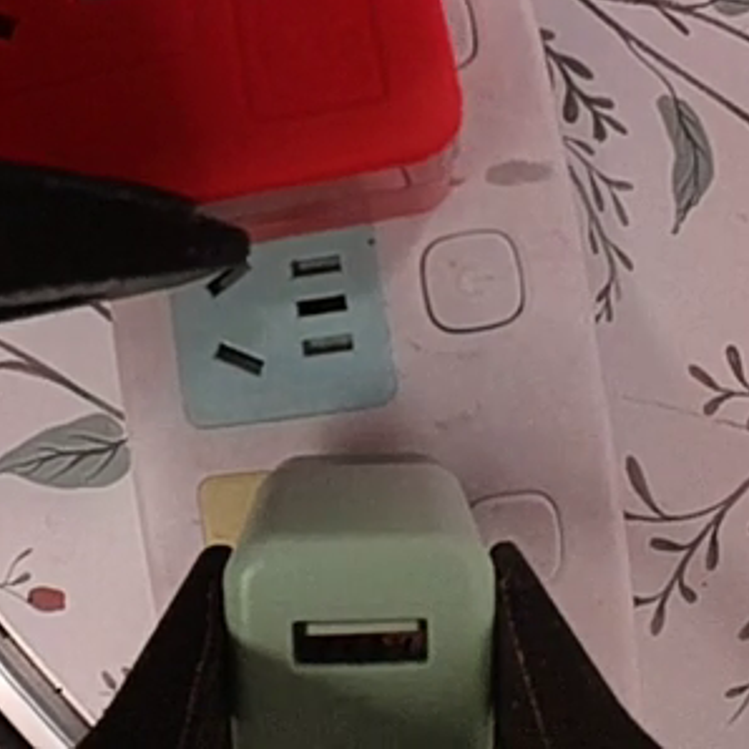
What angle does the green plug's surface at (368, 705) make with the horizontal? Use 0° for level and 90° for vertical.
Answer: 5°
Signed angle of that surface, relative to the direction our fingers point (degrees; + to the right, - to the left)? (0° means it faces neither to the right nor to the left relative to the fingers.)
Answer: -1
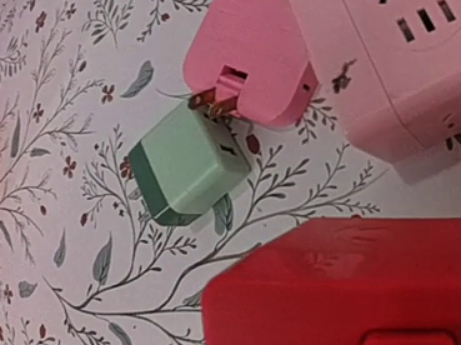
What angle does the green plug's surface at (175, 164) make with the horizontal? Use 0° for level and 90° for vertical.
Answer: 2°
